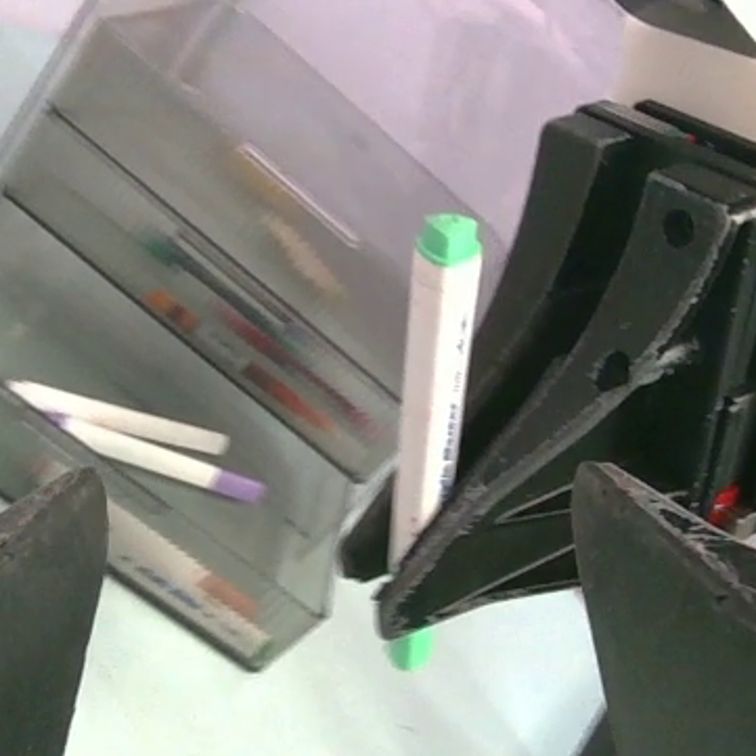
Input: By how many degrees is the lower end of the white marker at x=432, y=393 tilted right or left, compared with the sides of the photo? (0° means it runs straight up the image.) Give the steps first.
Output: Ends: lower x=409, y=571; upper x=455, y=215
Result: left by 7 degrees
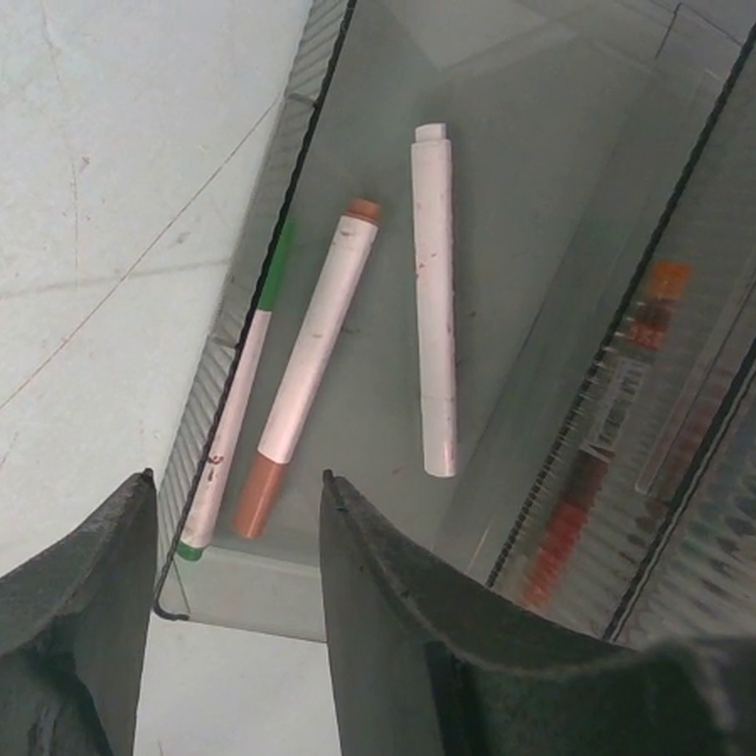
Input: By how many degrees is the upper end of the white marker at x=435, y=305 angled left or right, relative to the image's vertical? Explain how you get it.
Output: Ends: upper x=429, y=124; lower x=440, y=477
Result: left by 2 degrees
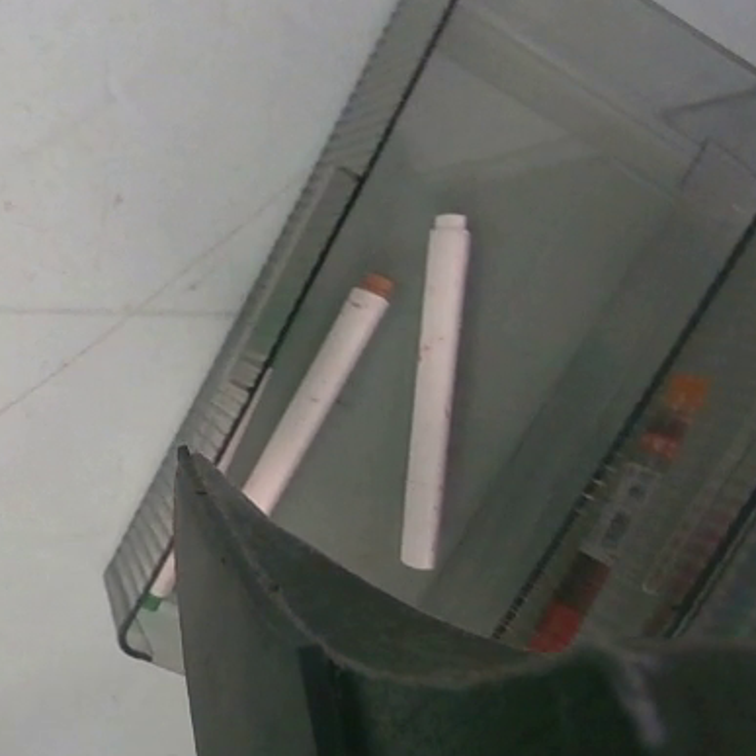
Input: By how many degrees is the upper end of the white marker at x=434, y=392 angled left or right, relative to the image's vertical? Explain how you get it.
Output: Ends: upper x=451, y=215; lower x=417, y=569
Result: right by 6 degrees
